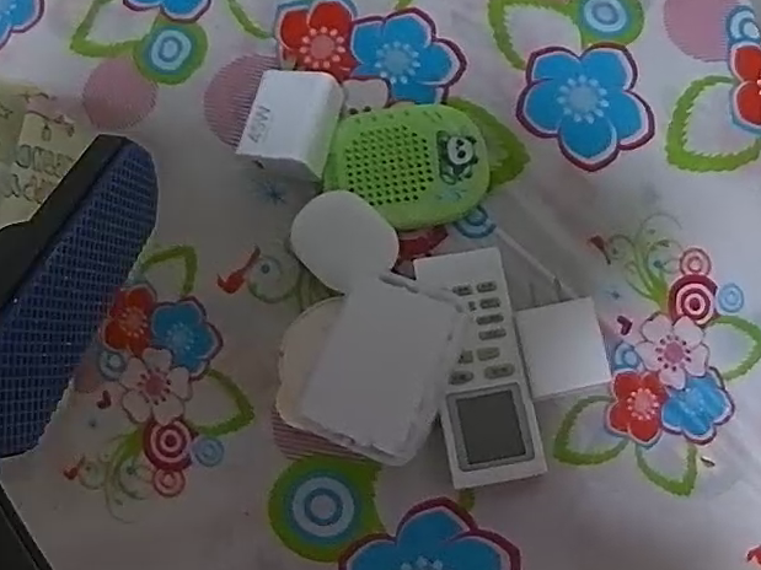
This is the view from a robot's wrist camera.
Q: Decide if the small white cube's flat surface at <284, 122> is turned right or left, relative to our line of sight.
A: Left.
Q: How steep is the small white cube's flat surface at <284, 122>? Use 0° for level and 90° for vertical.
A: 11 degrees.
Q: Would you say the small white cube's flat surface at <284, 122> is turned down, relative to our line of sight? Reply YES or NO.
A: NO
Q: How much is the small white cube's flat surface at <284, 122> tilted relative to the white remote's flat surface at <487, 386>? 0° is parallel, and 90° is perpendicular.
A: 11 degrees.
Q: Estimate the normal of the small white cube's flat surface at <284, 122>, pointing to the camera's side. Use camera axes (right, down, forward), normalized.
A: x=-0.27, y=-0.30, z=-0.92
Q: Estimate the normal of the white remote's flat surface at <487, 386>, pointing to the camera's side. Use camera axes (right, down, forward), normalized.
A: x=-0.09, y=-0.25, z=-0.96
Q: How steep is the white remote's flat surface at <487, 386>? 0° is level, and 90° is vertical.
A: 1 degree.
